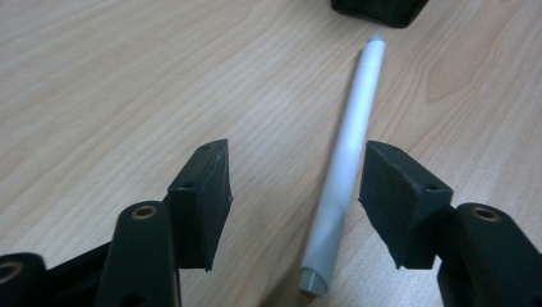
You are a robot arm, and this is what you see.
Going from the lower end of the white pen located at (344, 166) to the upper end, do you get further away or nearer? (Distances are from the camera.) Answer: further away
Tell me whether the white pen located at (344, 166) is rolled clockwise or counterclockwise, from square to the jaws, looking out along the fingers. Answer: clockwise
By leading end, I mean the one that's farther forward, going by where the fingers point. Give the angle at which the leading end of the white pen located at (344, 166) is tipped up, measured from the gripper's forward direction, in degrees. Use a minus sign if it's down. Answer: 44
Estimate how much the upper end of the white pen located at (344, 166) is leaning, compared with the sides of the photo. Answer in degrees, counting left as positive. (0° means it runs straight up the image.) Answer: -14
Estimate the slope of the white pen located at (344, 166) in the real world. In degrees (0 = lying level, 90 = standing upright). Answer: 0 degrees
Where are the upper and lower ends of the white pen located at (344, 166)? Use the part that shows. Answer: (376, 37) and (311, 293)
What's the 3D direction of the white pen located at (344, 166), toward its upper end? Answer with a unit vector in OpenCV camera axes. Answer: x=0.33, y=-0.83, z=0.45
